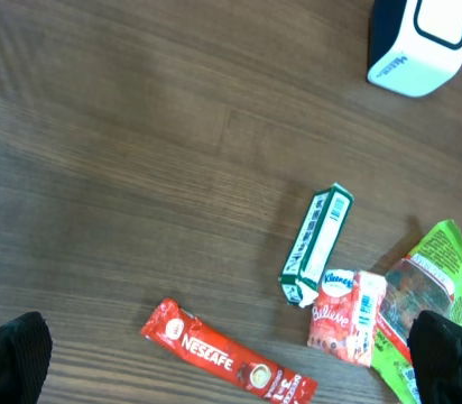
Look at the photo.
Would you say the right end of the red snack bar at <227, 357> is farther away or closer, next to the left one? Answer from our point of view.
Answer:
Farther away
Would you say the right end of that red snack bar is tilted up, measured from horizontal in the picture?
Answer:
No
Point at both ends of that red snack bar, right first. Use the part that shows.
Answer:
<312, 399> and <147, 318>
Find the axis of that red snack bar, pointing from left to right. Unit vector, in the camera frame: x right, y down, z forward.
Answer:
(0.84, 0.51, 0.21)
